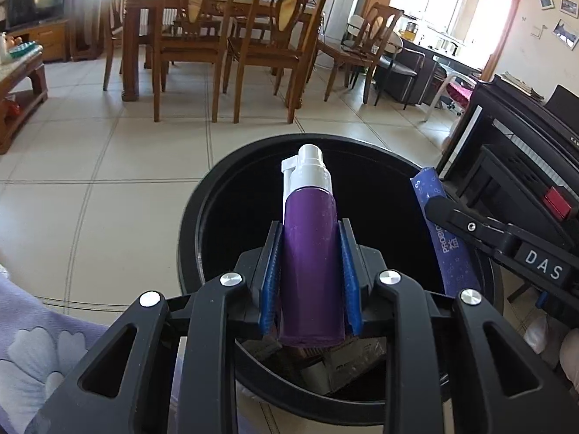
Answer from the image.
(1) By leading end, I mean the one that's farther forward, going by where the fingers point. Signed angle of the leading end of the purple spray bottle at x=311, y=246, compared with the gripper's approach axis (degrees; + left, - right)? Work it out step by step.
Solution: Ends: upper x=306, y=144; lower x=315, y=347
Axis, lower to upper (right, down, forward): [0.01, -0.82, 0.57]
Fingers: [0.06, -0.45, 0.89]
Result: 2
